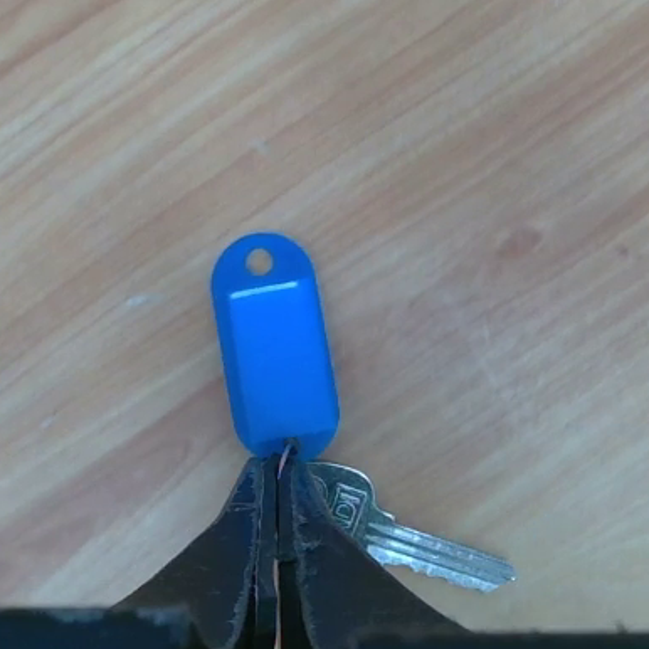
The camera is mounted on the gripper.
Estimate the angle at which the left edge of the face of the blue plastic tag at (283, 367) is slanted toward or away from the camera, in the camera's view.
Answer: 0 degrees
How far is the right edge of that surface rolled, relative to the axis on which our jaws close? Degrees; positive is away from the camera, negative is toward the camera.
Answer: 0
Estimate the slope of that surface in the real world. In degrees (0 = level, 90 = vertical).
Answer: 3 degrees
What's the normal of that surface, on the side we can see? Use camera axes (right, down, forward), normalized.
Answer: x=0.06, y=-0.04, z=-1.00
